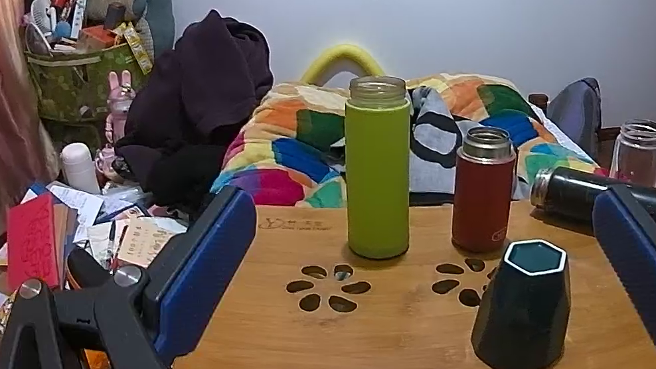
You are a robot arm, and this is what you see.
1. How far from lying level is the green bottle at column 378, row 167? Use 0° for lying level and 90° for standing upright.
88°
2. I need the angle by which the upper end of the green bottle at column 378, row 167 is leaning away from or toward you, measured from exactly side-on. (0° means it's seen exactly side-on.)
toward me by 24°
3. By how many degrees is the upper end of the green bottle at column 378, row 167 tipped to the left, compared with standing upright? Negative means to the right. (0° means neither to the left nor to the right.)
-1
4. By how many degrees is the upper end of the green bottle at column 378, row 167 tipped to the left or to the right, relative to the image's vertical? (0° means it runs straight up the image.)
0°
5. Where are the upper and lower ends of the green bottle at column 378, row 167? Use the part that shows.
column 378, row 76 and column 379, row 258
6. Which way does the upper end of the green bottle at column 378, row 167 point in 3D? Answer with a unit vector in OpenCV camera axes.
[-0.04, -0.90, -0.42]
